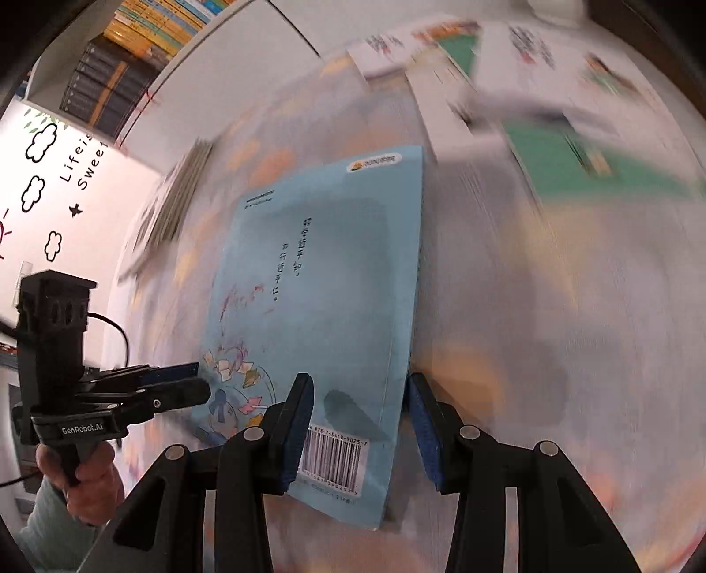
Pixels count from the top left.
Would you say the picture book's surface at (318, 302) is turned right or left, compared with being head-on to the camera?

Left

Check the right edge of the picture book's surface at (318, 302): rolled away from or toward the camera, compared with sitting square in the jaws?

Toward

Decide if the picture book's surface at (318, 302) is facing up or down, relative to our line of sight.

Up

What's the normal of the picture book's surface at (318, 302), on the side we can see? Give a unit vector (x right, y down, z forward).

[-0.47, -0.33, -0.81]

